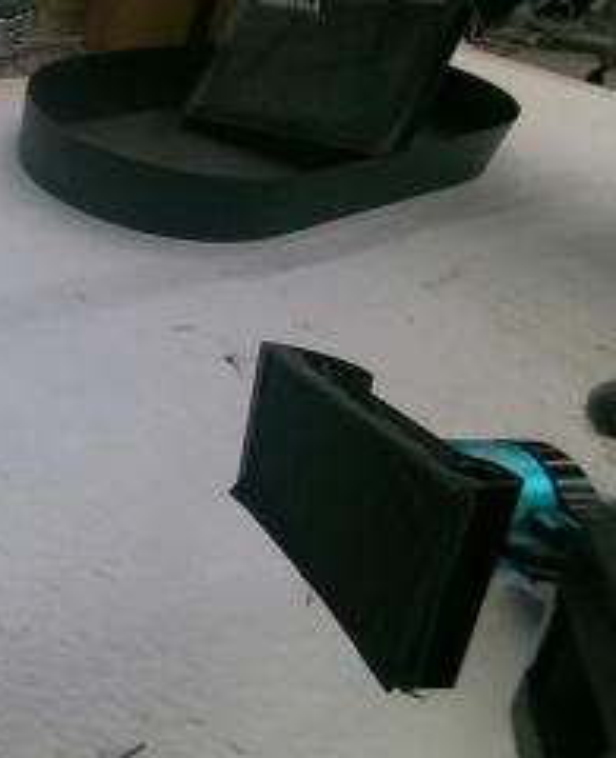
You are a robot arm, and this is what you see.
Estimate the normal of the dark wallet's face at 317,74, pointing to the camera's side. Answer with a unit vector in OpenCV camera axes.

[-0.03, 0.04, -1.00]

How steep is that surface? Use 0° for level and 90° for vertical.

59°

